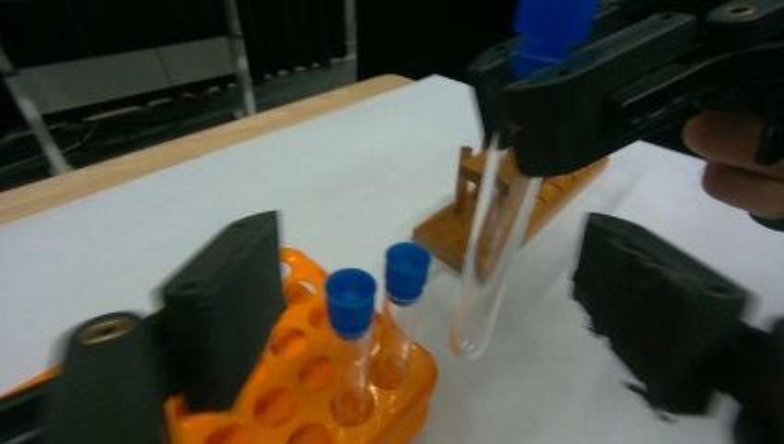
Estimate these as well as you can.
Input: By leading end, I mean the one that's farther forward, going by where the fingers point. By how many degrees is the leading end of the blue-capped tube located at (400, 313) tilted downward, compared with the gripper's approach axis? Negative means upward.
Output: 71
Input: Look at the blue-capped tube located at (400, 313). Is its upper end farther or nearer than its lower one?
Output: Nearer
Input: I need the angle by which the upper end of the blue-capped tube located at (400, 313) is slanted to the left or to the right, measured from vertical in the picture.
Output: To the right by 8 deg
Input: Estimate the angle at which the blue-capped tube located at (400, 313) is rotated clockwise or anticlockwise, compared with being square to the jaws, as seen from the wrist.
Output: Clockwise by 5 deg
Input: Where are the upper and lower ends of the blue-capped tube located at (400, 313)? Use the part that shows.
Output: (410, 242) and (389, 390)
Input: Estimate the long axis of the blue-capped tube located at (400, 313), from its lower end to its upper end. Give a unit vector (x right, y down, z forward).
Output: (0.08, -0.79, -0.60)
